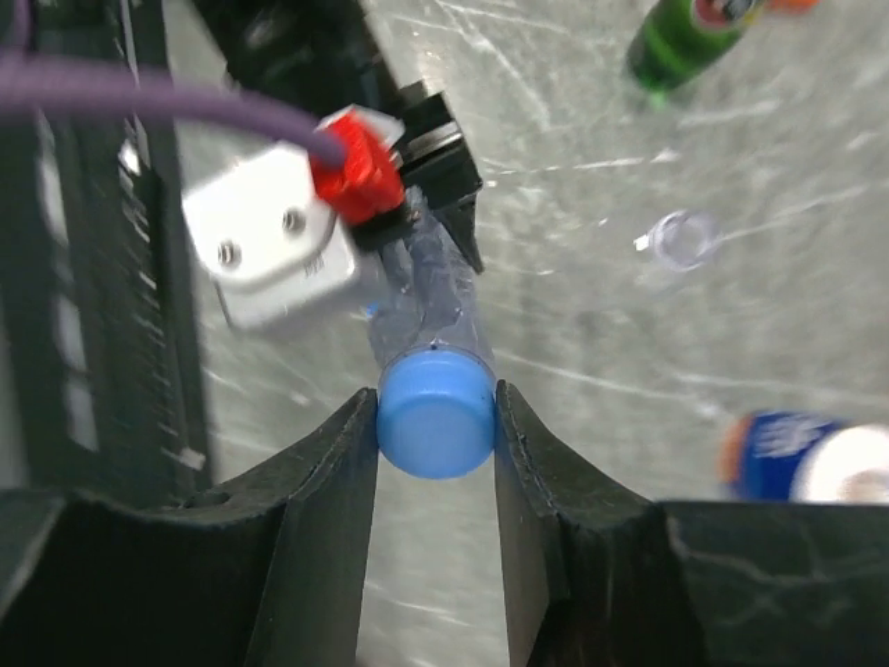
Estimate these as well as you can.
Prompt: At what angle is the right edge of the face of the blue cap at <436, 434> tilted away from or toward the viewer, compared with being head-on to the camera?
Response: 1 deg away from the viewer

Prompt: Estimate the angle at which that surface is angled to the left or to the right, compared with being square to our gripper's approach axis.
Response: 3 deg to the right

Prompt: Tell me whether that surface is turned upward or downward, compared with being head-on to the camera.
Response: downward

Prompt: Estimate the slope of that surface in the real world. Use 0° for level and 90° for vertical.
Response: 26 deg

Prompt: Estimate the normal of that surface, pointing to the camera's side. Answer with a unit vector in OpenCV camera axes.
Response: [0.02, 0.44, -0.90]

